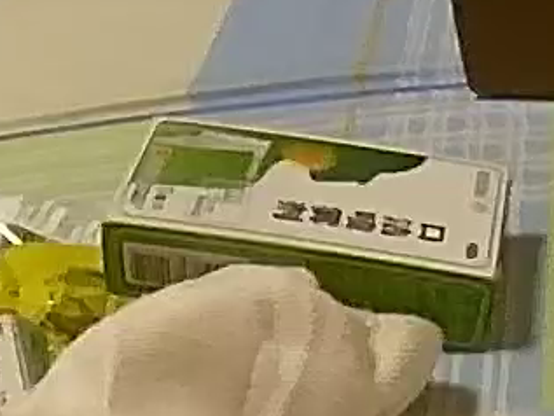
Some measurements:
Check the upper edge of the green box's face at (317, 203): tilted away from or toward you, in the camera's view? away from me
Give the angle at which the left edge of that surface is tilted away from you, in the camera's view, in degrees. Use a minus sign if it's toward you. -3
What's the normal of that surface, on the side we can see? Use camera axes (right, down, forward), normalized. (0.01, -0.78, -0.63)
